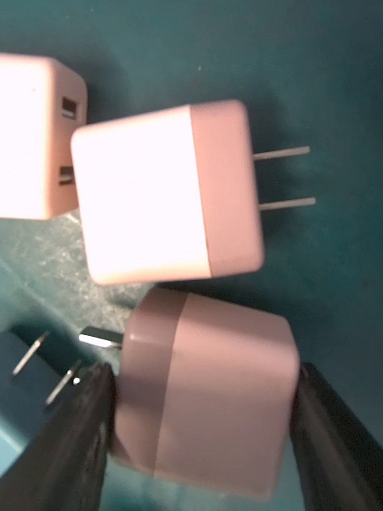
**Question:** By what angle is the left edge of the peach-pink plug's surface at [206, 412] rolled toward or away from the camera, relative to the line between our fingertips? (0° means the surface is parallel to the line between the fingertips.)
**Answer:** 3 degrees away from the camera

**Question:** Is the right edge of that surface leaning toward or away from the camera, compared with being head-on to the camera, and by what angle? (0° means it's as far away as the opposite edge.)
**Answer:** 1 degree toward the camera

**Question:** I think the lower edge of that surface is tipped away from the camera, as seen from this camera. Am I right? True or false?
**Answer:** true

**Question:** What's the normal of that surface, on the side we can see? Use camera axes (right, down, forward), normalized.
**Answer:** [-0.05, 0.16, -0.99]

